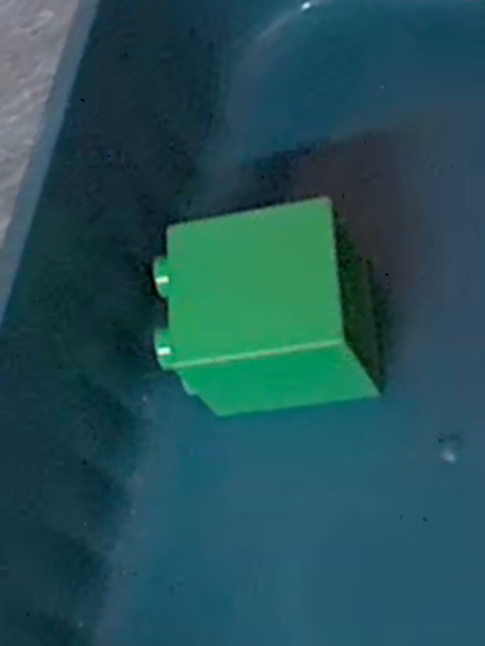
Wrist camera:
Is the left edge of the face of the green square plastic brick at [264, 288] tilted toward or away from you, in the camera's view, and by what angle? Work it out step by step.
Normal (right, down, forward): [-0.32, -0.32, -0.89]
Result: 19 deg away.

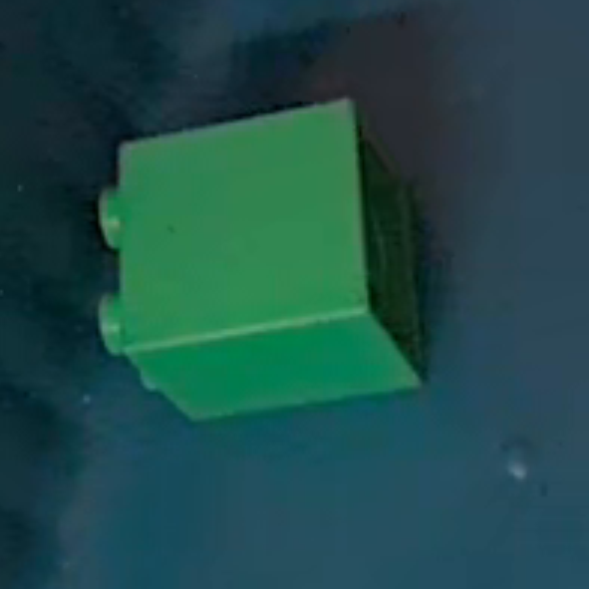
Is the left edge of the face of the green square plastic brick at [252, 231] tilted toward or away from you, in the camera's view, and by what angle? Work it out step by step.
Normal (right, down, forward): [-0.30, -0.31, -0.90]
Result: 19 deg away.

